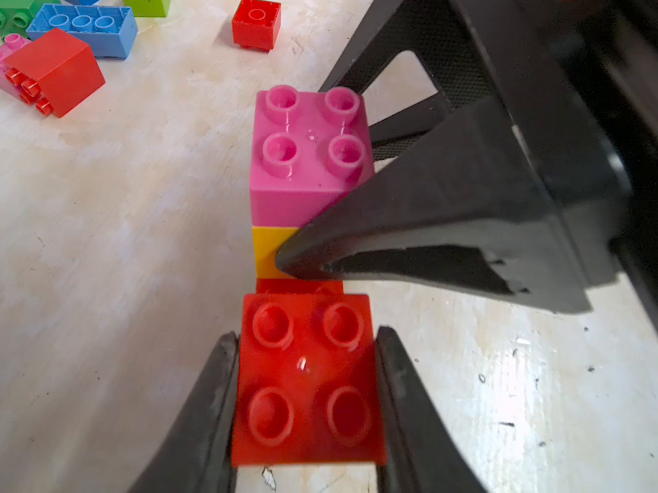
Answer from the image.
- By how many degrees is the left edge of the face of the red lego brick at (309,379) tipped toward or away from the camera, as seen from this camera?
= Toward the camera by 4°.
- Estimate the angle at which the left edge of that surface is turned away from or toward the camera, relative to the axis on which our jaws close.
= Toward the camera by 3°.
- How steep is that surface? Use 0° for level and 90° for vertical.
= 5°.
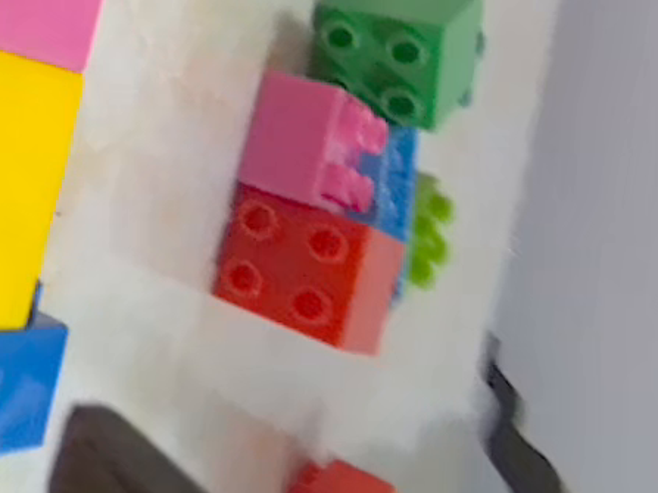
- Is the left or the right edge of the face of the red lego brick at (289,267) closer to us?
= The right edge.
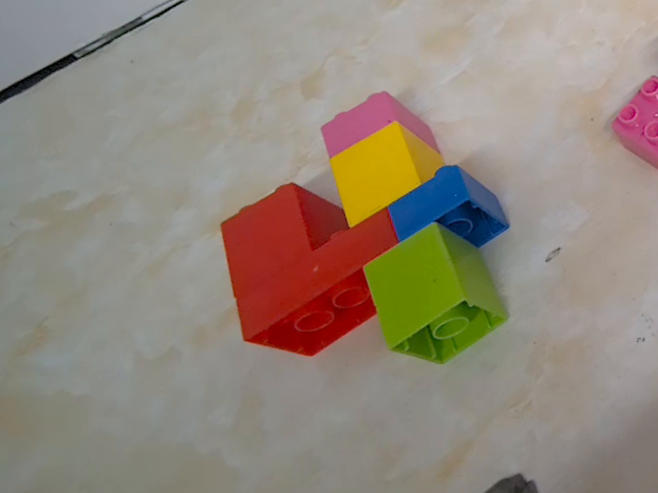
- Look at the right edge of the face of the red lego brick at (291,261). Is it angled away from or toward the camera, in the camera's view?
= Toward the camera.
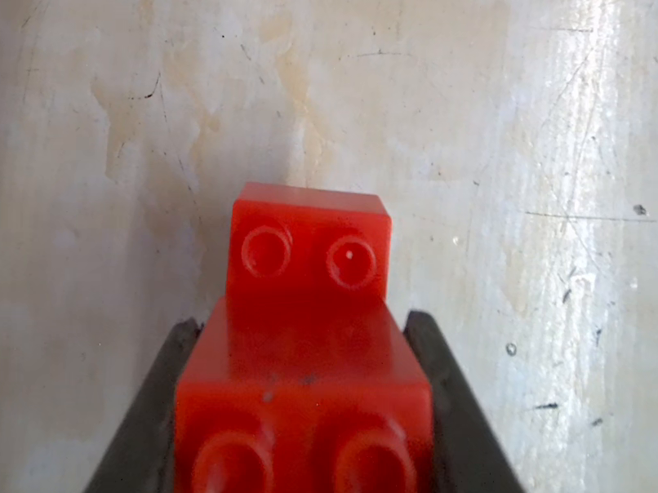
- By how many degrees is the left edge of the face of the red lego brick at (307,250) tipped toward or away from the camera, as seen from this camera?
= Toward the camera by 4°.
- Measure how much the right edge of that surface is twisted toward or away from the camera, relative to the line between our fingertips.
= Away from the camera by 3°.
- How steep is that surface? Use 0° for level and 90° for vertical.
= 8°.
